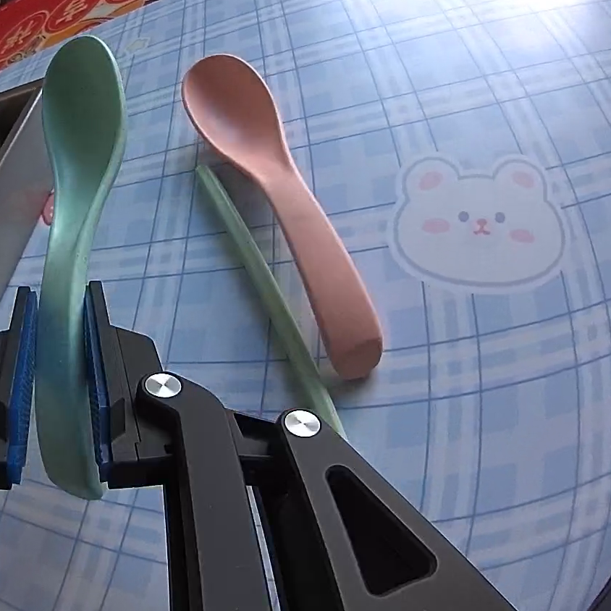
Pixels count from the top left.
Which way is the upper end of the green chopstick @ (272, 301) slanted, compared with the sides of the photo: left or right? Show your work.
Ends: upper (198, 163); lower (334, 441)
Result: left
